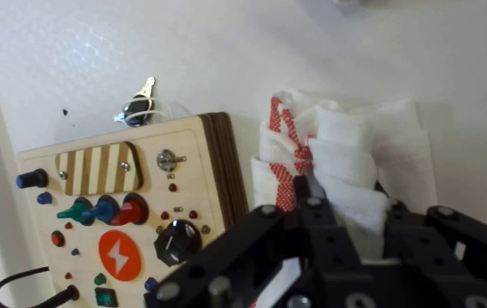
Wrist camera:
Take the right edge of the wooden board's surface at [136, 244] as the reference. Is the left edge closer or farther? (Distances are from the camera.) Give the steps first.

Normal (right, down, forward): x=-0.49, y=0.18, z=-0.85
Result: farther

